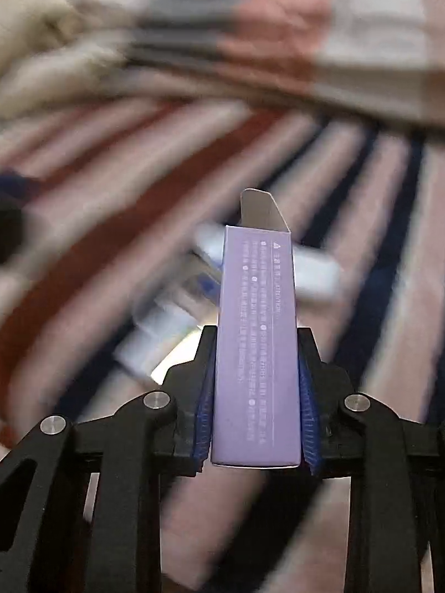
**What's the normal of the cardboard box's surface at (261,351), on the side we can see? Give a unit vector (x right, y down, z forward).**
[0.03, -0.51, -0.86]

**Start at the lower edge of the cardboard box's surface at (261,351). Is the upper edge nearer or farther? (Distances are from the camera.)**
farther

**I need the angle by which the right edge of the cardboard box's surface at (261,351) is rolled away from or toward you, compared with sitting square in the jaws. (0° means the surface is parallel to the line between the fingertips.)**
away from me by 5°

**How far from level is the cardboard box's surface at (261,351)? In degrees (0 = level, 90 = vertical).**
8°

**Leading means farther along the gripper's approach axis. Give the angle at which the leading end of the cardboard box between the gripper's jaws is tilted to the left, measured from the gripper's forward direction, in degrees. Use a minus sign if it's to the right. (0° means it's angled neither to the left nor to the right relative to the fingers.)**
-1

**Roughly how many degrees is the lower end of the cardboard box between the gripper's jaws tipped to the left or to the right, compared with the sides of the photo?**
0°

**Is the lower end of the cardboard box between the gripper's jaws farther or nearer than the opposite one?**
nearer

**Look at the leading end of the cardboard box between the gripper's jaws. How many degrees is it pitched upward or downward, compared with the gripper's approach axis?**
upward by 34°

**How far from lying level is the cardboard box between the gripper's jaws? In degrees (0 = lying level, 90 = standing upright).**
4°

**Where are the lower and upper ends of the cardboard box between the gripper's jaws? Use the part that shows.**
(257,468) and (256,189)

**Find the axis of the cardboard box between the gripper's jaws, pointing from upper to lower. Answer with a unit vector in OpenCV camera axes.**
[-0.06, 0.84, -0.54]

